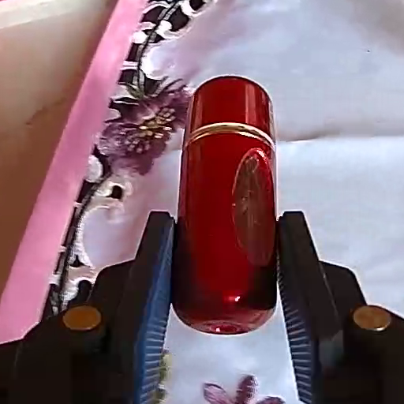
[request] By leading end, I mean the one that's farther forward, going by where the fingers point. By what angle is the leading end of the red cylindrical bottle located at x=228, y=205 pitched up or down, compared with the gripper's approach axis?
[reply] up by 36°
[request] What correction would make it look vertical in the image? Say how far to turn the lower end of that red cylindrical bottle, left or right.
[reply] turn it right by 3°
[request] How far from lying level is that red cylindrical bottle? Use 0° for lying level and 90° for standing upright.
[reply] 6°
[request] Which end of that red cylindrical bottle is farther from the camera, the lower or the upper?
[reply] upper
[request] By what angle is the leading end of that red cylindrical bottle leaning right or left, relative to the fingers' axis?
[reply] right by 4°
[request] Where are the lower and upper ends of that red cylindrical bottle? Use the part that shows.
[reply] x=220, y=334 and x=235, y=76
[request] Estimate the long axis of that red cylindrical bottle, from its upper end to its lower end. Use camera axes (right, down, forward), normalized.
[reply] (-0.08, 0.89, -0.44)
